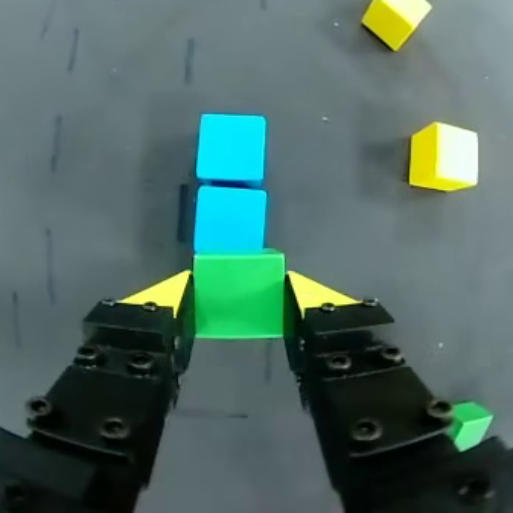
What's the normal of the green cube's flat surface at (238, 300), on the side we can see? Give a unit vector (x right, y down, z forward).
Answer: (0.04, 0.09, -1.00)
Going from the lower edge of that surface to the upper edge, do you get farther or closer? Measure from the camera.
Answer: closer
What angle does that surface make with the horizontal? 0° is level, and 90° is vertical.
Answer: 1 degree
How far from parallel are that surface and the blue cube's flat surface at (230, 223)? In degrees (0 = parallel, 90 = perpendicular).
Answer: 2 degrees
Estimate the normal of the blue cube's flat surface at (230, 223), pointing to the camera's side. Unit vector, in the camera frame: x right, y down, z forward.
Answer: (0.04, 0.11, -0.99)
